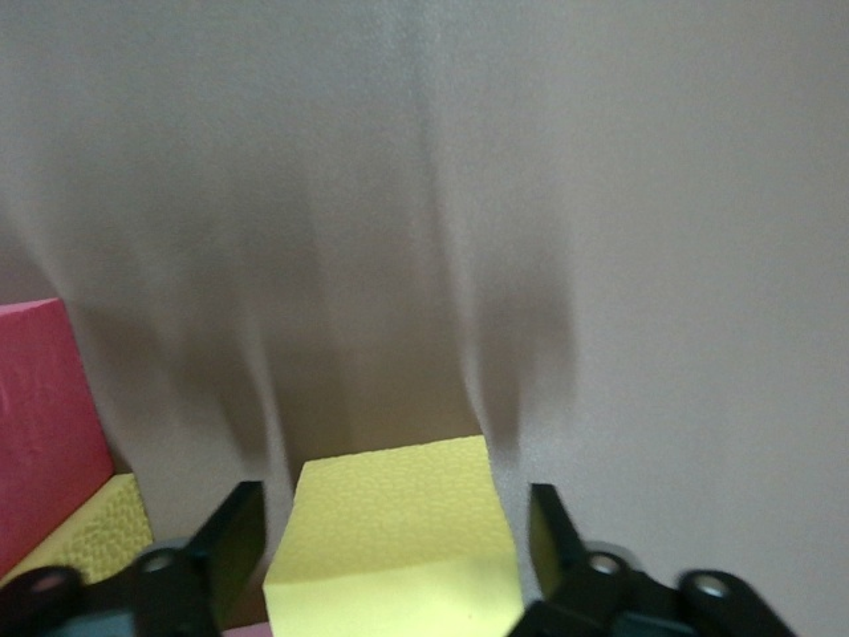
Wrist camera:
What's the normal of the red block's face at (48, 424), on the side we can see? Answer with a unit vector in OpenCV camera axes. (0.99, -0.14, -0.02)
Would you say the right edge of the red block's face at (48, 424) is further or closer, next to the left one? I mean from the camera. Further
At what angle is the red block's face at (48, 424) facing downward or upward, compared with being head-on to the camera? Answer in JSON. {"direction": "up", "degrees": 8}
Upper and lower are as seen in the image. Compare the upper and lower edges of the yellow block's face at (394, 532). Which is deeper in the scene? The upper edge
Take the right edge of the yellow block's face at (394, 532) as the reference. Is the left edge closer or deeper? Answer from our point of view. Deeper
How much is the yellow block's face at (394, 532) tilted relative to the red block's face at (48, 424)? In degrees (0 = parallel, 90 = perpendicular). 89°
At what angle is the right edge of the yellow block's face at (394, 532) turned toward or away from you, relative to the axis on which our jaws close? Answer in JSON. {"direction": "toward", "degrees": 6}
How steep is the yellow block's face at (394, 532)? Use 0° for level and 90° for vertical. 90°
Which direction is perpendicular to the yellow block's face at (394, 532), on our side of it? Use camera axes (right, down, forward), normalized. (-0.12, -0.97, -0.22)
